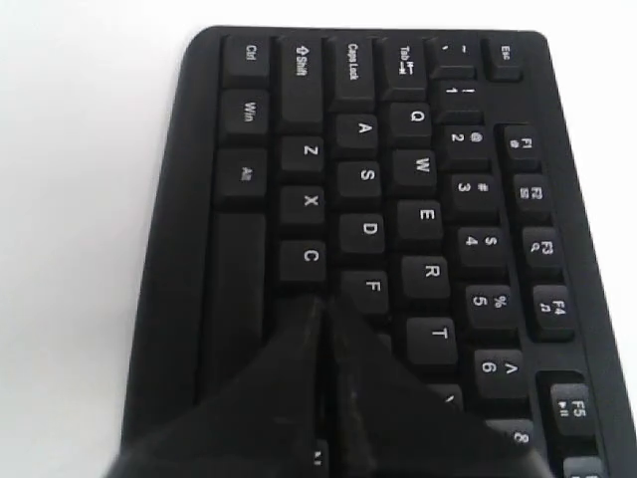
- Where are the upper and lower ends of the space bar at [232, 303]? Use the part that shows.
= [242, 212] and [222, 400]
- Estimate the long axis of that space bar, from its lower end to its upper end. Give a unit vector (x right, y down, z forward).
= (0.04, -0.95, 0.32)
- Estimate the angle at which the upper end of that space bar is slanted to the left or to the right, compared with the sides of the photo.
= 6° to the right
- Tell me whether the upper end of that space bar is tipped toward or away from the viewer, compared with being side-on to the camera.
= away from the viewer
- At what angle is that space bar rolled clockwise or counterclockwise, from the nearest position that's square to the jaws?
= 2° clockwise
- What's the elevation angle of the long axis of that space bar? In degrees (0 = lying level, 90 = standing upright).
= 1°
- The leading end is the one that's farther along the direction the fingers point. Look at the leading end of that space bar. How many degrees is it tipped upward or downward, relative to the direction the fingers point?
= 49° upward
